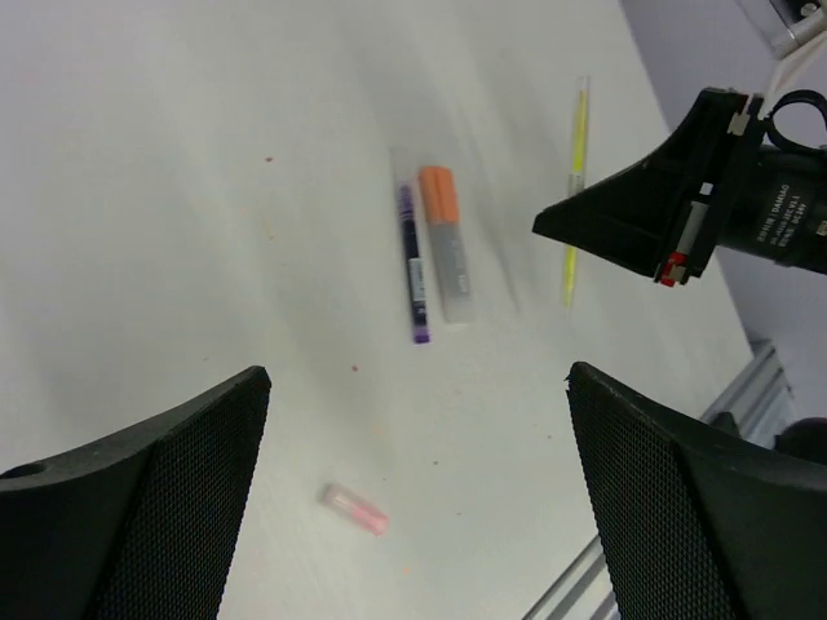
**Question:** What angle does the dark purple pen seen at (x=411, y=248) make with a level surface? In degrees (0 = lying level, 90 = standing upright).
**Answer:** 2°

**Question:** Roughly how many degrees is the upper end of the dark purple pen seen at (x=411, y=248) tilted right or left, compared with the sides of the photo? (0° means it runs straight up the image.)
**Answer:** left by 6°

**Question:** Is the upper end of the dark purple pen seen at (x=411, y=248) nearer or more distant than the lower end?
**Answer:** more distant

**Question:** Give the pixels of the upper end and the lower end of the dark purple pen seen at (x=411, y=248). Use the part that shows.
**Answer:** (x=400, y=149) and (x=421, y=343)

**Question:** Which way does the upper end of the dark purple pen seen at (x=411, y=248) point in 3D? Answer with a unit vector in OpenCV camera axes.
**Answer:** x=-0.11, y=-0.97, z=0.23

